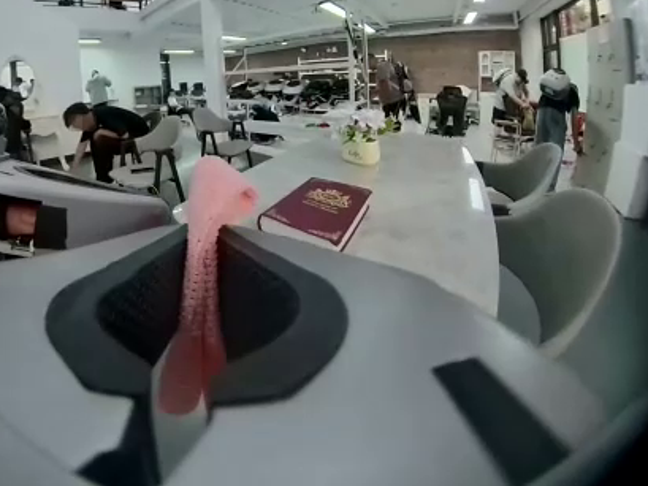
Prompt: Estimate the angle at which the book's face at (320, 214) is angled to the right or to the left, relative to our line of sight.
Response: 9° right.

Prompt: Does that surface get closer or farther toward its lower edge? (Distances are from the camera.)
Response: Closer.

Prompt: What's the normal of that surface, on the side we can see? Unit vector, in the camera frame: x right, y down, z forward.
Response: (0.11, -0.78, -0.62)

